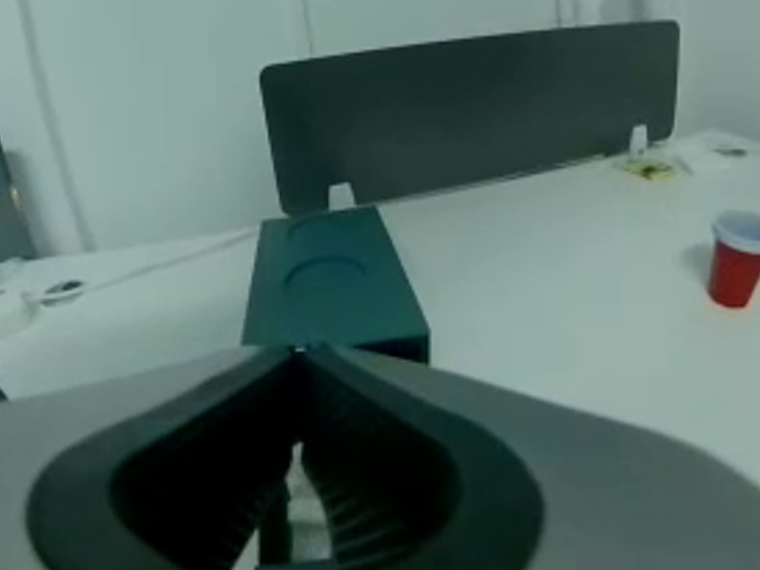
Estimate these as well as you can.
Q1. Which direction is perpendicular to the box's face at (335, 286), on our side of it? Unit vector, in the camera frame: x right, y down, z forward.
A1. x=-0.07, y=-0.80, z=-0.59

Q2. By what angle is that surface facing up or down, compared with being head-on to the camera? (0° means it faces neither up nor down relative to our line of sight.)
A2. Up by 54 deg.

